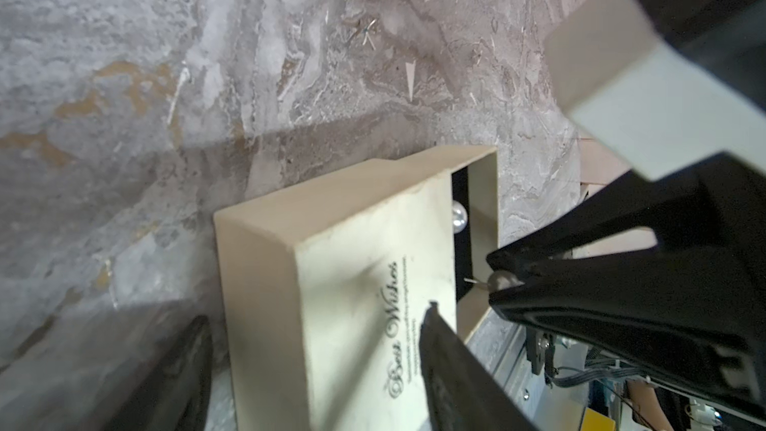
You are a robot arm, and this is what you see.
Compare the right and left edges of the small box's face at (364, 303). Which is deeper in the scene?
right
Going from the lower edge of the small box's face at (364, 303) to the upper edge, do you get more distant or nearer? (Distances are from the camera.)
nearer
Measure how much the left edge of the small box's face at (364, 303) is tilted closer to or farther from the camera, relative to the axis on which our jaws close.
44 deg closer
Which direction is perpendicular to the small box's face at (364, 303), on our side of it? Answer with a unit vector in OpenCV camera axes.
[0.82, 0.14, -0.56]
